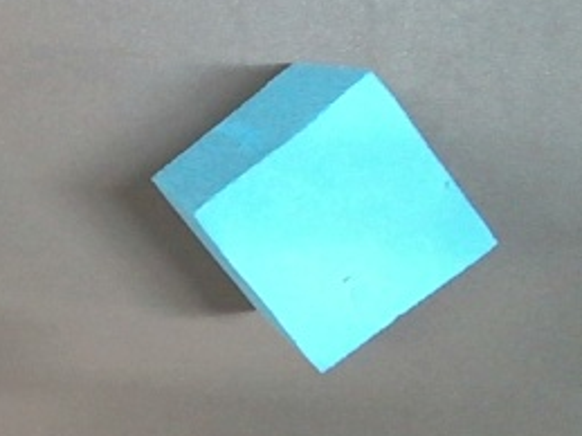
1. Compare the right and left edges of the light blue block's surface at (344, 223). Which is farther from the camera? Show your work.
Normal (right, down, forward): (0.31, 0.21, -0.93)
Result: right
